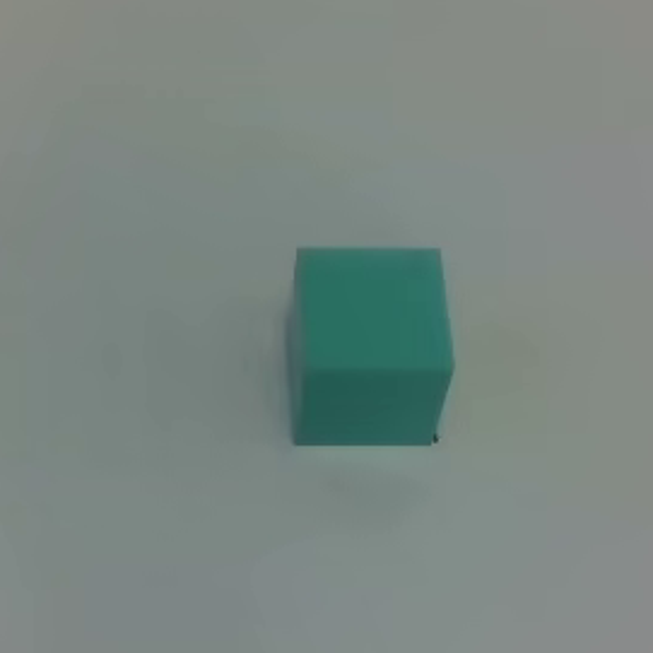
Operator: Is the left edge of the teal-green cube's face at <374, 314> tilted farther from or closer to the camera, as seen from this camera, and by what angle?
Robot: 6° closer.
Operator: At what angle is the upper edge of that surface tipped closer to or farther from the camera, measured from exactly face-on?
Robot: 33° farther.
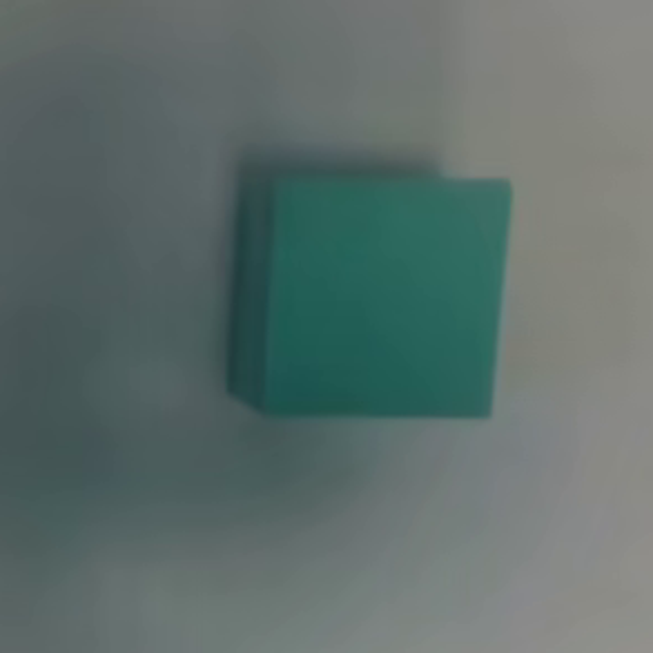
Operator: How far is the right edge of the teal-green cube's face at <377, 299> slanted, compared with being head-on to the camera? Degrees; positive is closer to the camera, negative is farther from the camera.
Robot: -12
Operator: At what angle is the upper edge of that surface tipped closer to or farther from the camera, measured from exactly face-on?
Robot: 9° farther.
